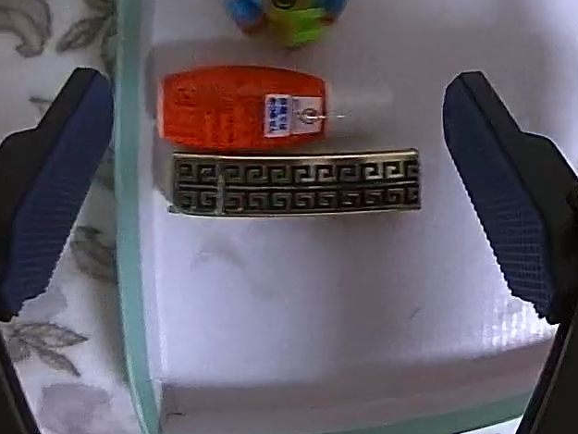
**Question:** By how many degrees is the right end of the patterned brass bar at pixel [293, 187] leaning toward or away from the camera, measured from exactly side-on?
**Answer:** away from the camera by 6°

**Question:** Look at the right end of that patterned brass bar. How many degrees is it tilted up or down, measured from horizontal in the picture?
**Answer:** up by 2°

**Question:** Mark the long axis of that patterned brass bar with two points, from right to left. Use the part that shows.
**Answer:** [421, 179] and [166, 186]

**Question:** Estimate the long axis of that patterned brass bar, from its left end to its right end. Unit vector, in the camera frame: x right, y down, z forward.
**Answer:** x=1.00, y=-0.03, z=0.09

